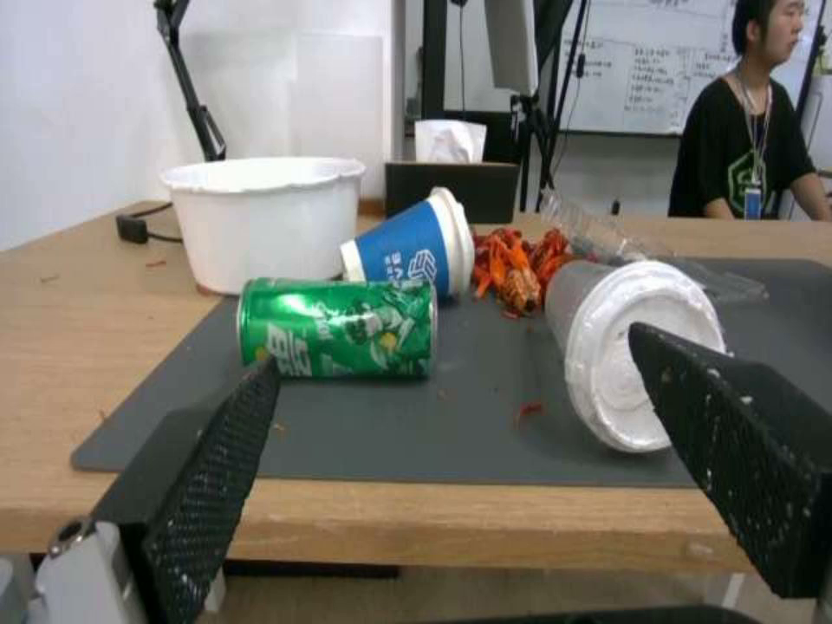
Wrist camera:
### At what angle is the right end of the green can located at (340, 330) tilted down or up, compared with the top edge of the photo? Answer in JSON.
{"direction": "down", "degrees": 3}

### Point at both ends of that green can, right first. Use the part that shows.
(436, 334) and (236, 325)

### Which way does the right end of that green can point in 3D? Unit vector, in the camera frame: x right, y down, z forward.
(1.00, 0.03, 0.02)

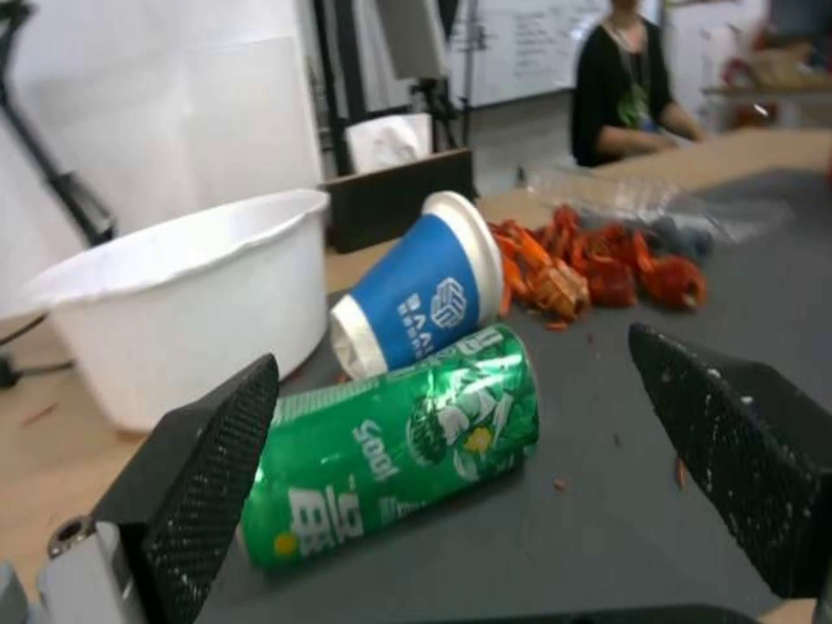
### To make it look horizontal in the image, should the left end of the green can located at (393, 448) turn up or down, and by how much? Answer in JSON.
{"turn": "up", "degrees": 23}

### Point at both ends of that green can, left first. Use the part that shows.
(239, 514) and (536, 386)

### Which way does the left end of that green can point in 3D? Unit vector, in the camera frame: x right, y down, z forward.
(-0.94, 0.26, -0.20)

